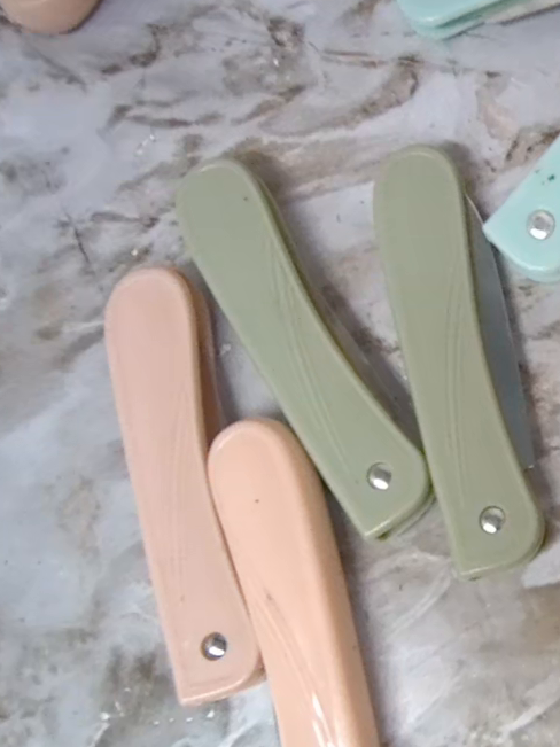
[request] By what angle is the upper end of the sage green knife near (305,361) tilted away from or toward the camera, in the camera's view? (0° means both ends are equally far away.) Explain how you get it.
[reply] Ends: upper (189,171); lower (404,524)
Axis, lower to upper (right, down, forward): [-0.42, -0.77, 0.47]
Result: Away by 29 degrees
